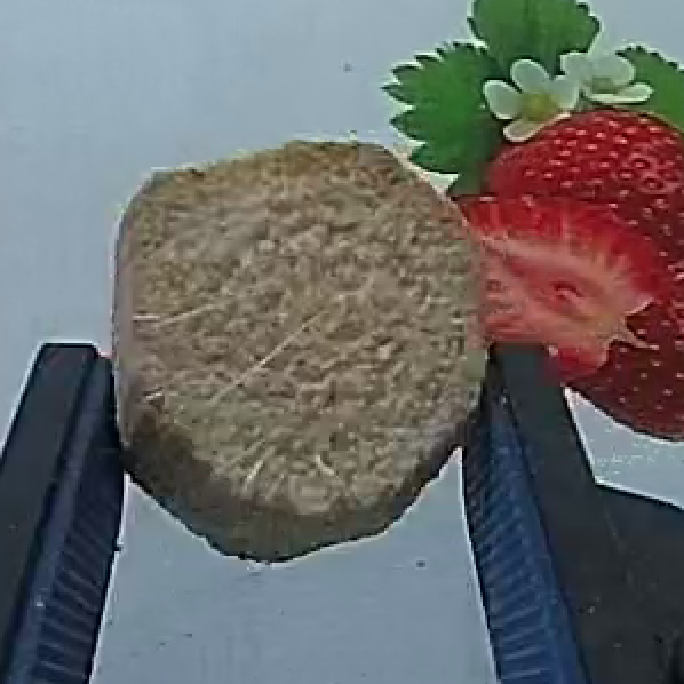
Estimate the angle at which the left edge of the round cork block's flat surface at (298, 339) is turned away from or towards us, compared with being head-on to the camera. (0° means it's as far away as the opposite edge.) 12 degrees towards
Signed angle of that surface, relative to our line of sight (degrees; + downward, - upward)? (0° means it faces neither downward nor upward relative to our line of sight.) -21
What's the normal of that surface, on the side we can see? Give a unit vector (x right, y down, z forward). x=0.23, y=-0.35, z=-0.91
